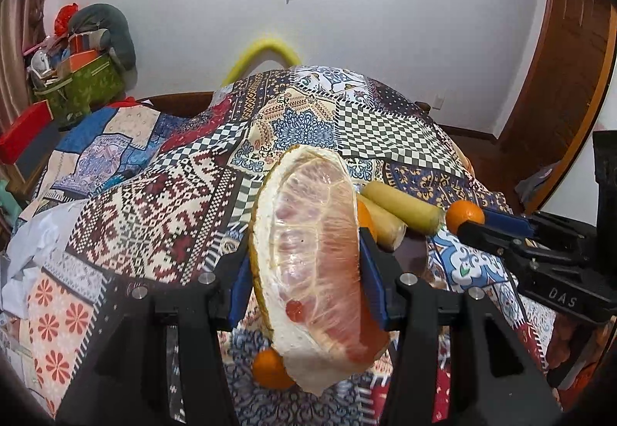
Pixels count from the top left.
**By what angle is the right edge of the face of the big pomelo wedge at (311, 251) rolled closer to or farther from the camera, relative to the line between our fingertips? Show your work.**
Normal (right, down, forward): (0.35, -0.30, -0.89)
Line between the fingertips: (1.00, 0.00, 0.01)
Result: farther by 20 degrees

